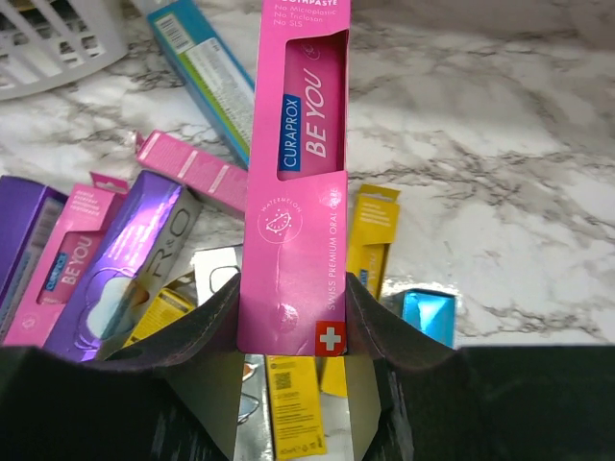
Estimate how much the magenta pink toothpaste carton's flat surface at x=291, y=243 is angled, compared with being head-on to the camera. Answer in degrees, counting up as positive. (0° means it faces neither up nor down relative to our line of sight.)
12
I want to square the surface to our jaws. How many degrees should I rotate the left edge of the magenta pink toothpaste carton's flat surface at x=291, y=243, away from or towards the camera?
turn it 4° away from the camera
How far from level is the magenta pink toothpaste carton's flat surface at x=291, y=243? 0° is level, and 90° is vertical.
3°
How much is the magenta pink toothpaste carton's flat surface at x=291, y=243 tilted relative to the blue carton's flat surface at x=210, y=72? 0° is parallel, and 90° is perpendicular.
4°
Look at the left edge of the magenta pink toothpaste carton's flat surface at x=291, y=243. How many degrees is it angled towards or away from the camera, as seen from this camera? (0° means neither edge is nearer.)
1° towards
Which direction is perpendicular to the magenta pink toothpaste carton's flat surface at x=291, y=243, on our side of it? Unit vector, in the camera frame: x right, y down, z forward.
x=0.06, y=-0.24, z=-0.97
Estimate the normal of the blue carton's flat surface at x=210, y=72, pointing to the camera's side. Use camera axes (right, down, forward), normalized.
x=-0.02, y=-0.24, z=-0.97
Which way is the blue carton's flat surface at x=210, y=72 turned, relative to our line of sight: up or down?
up
